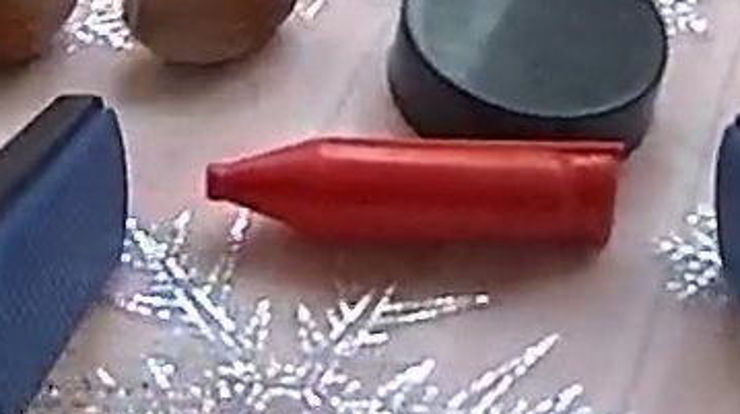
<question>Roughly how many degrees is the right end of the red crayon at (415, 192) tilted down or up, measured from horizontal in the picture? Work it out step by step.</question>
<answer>Ends: right (623, 193); left (206, 186)
Result: Down by 1°</answer>
